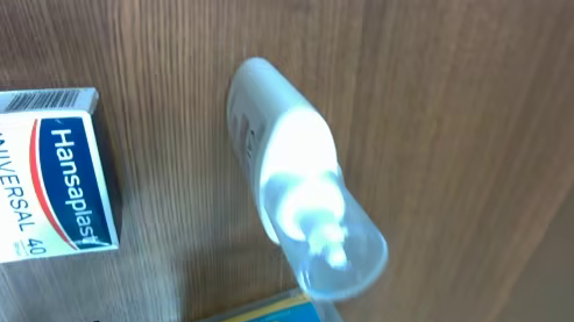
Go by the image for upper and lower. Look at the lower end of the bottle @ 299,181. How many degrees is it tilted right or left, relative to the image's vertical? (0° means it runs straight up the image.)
24° right
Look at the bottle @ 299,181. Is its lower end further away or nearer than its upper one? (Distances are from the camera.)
Nearer
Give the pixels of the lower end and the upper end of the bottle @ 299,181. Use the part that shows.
350,297 and 246,60
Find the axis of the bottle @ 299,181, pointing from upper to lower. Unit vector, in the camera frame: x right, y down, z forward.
x=0.32, y=0.74, z=-0.59
